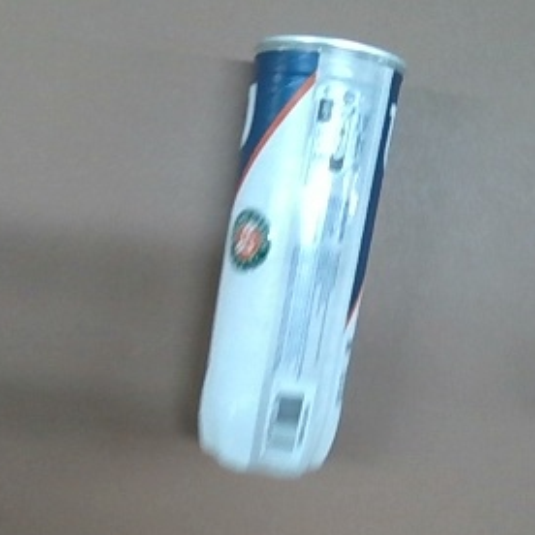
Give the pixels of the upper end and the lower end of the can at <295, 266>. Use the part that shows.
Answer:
<330, 37> and <262, 474>
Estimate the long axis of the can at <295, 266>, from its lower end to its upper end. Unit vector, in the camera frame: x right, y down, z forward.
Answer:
(0.14, -0.99, -0.08)
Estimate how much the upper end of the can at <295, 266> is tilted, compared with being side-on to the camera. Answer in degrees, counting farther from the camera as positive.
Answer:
-4
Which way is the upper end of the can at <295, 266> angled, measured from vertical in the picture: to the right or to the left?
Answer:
Right.
